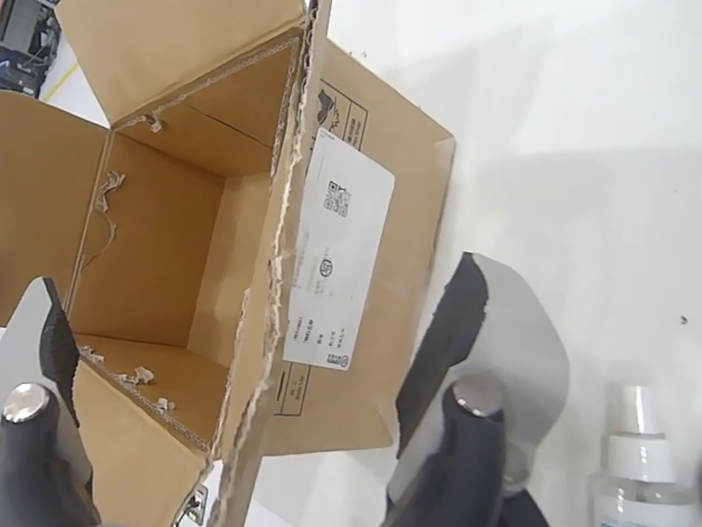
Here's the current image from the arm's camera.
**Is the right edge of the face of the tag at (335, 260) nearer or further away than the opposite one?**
Further away.

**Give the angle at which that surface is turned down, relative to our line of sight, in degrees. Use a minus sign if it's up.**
8

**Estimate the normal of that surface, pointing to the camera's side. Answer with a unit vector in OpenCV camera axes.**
(0.77, 0.10, -0.63)

